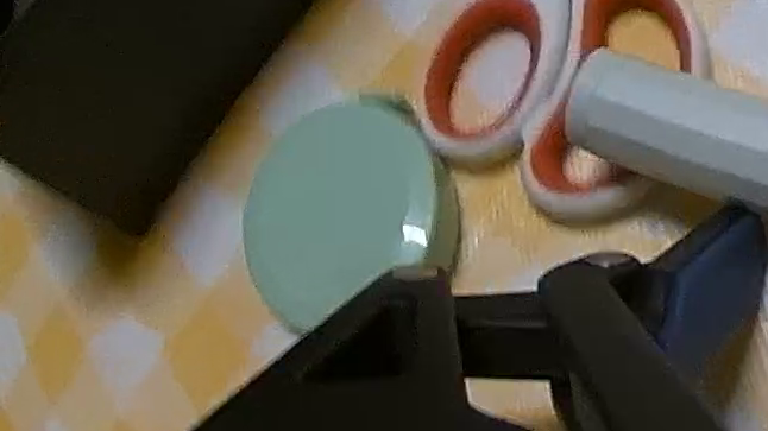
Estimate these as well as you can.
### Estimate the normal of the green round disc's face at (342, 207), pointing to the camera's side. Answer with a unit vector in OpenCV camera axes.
x=-0.45, y=-0.30, z=-0.84

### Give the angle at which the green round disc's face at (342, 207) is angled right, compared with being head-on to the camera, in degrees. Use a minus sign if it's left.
-31

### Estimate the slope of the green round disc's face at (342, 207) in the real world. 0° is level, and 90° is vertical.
7 degrees

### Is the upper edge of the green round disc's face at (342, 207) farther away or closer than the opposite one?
Farther away

